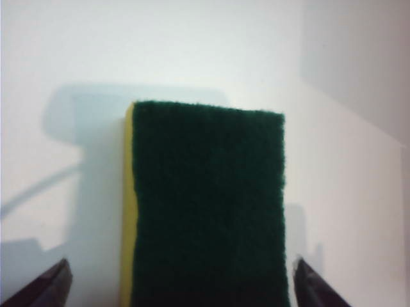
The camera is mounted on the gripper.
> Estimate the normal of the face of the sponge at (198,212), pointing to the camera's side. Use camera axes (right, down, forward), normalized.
(0.39, -0.07, -0.92)
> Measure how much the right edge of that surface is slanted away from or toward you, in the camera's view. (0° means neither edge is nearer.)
away by 22°
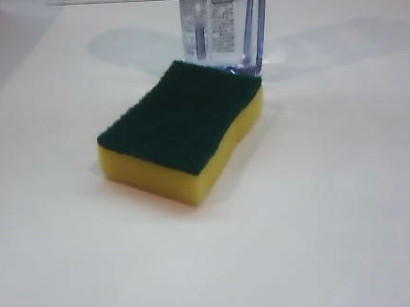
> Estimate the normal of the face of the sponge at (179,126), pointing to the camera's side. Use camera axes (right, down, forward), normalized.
(-0.02, -0.74, -0.67)
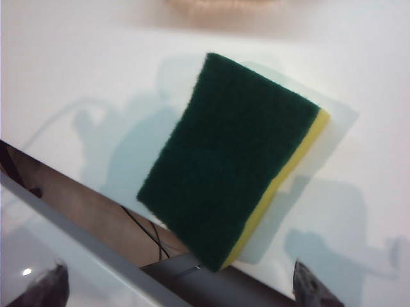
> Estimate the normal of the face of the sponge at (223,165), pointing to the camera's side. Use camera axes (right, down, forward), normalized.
(-0.52, -0.03, -0.86)
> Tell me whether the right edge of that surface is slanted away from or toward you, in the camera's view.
toward
